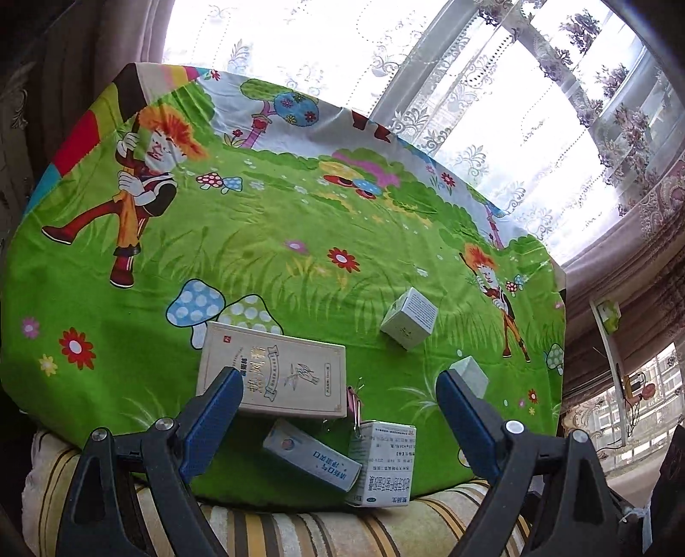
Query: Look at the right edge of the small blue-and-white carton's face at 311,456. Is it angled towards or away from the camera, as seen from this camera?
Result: Away.
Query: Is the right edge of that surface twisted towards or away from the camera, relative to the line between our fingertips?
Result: Away.
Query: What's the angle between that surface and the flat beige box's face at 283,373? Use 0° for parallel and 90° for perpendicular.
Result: 2°.
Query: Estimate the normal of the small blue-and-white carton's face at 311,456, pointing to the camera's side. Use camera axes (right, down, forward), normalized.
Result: [0.43, -0.53, -0.73]
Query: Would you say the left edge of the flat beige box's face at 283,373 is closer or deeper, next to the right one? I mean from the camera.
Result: Closer.
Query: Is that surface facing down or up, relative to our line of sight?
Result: Up.
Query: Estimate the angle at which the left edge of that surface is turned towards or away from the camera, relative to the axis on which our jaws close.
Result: 26° towards.
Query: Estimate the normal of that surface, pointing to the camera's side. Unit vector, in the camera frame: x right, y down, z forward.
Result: [0.46, -0.52, -0.72]
